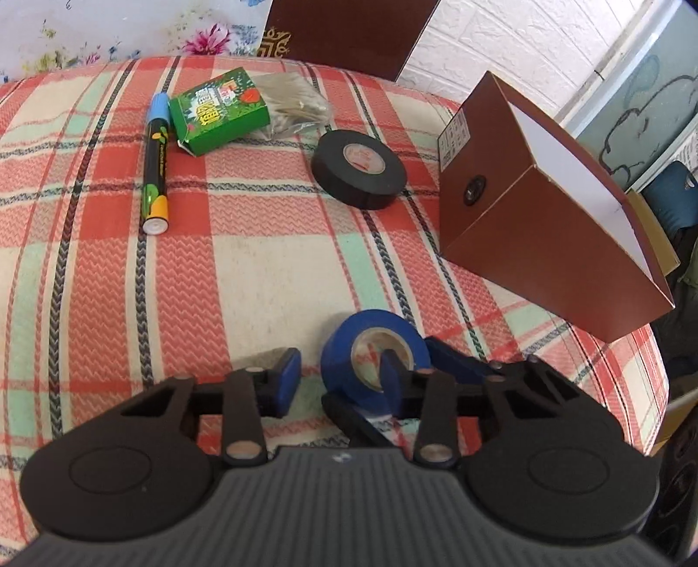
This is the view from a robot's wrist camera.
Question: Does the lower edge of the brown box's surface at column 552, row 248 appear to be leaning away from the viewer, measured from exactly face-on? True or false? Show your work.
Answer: Normal (right, down, forward): x=-0.19, y=0.82, z=-0.54
Result: true

